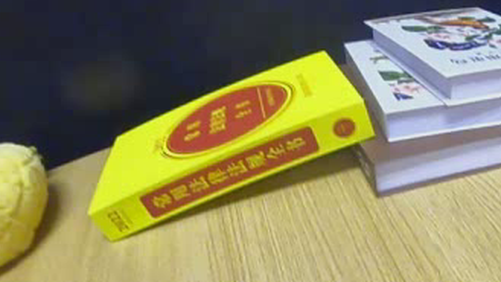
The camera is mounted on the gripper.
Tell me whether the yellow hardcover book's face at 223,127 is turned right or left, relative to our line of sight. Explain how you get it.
Normal (right, down, forward): (-0.39, -0.80, -0.46)
Result: left
